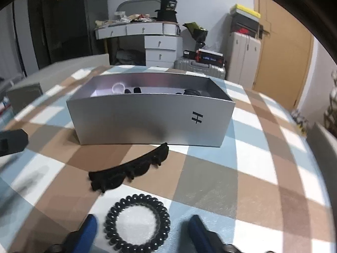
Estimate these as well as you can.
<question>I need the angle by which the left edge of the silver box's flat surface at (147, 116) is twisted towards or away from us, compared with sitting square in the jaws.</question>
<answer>2° away</answer>
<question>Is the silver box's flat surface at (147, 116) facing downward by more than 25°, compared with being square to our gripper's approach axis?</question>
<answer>yes</answer>
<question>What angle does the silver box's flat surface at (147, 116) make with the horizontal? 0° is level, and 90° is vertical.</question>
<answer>89°</answer>
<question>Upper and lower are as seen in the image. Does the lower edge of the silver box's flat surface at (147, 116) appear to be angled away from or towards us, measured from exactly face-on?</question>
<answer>away</answer>
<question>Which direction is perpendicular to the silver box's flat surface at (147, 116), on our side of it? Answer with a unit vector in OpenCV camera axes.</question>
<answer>(0.07, 0.55, -0.83)</answer>
